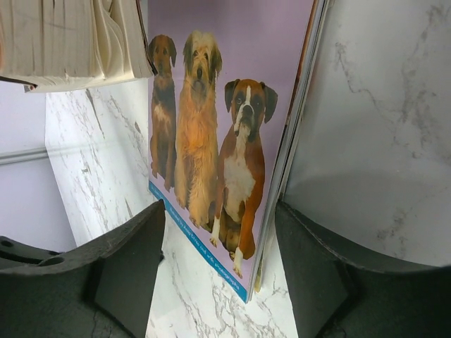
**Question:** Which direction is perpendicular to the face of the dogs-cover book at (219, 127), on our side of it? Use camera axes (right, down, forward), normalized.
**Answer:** [-0.79, 0.16, -0.59]

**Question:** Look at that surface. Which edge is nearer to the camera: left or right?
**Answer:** right

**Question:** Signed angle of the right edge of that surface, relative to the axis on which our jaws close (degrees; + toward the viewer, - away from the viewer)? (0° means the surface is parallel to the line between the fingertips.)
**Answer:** 53

